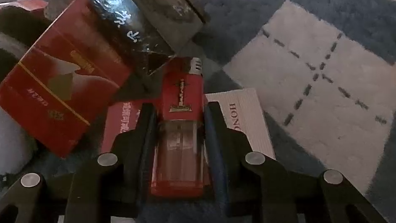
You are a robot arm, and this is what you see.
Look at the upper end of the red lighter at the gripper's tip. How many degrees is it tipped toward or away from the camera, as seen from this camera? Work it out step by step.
Ends: upper (184, 57); lower (176, 198)
Axis, lower to upper (right, down, forward): [0.01, -0.90, 0.44]
Result: Away by 24 degrees

